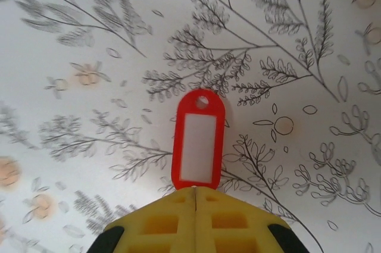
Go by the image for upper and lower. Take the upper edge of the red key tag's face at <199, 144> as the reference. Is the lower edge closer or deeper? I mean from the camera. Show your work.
Normal (right, down, forward): x=-0.04, y=0.10, z=-0.99
Result: Deeper.
